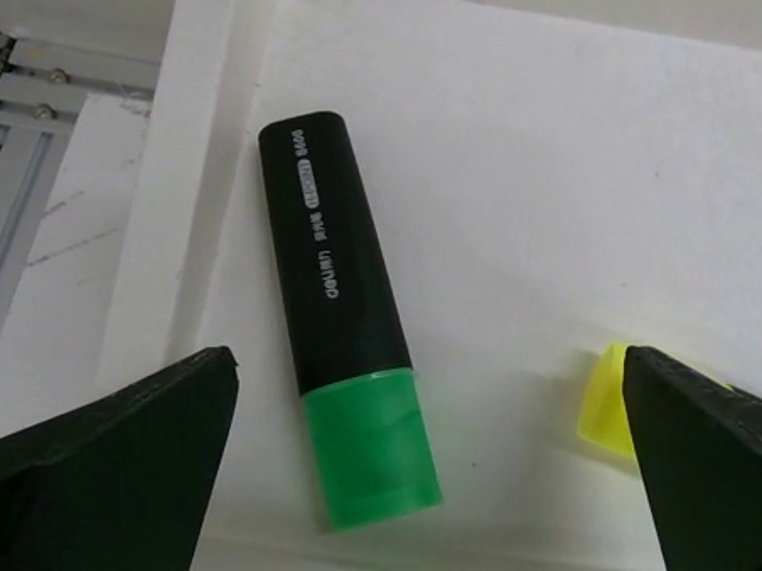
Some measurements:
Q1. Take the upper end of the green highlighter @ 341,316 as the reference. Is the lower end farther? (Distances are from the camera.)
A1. nope

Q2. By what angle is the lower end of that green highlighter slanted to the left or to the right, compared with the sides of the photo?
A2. 12 degrees to the right

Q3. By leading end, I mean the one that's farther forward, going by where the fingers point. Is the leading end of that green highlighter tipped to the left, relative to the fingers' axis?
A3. yep

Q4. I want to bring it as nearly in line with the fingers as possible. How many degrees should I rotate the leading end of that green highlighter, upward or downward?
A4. turn it 22 degrees downward

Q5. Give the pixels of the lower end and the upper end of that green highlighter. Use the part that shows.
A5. 385,518 and 299,115

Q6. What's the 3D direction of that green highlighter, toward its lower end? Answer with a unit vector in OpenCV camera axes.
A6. x=0.22, y=0.92, z=-0.31

